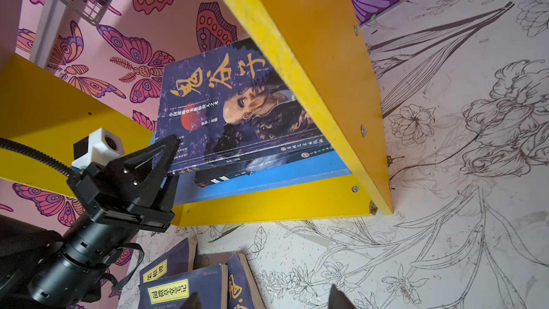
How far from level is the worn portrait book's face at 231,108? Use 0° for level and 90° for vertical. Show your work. Normal (right, down, forward): (-0.33, -0.35, -0.88)
Up: (-0.58, -0.45, -0.68)
Result: 19°
